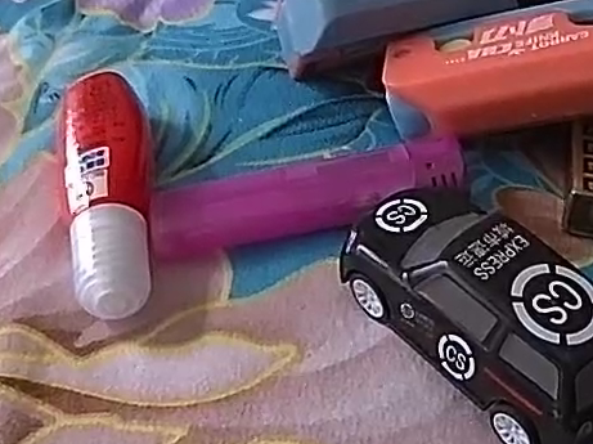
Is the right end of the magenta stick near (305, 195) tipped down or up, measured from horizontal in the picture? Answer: up
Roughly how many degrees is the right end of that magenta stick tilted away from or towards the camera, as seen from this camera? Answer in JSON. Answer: {"direction": "towards", "degrees": 1}
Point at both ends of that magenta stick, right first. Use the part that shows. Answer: (462, 154) and (149, 237)
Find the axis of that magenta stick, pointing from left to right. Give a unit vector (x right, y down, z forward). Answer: [0.97, -0.26, -0.03]
